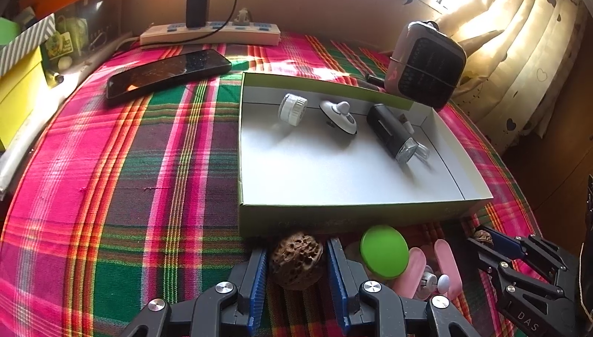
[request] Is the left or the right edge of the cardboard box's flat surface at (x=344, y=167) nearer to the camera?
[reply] Left
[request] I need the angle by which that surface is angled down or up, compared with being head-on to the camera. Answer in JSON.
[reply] {"direction": "up", "degrees": 43}
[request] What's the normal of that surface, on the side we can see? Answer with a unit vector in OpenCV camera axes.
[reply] [0.22, -0.64, -0.74]
